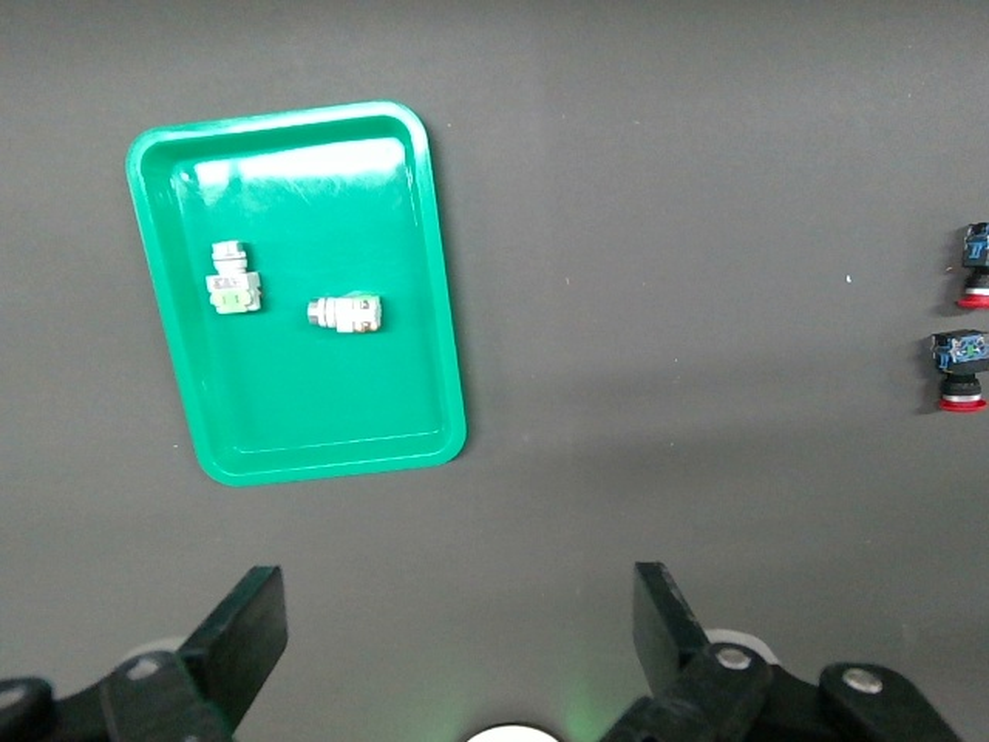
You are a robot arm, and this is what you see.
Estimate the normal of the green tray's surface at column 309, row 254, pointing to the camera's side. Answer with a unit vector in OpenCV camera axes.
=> [-0.01, 0.23, -0.97]
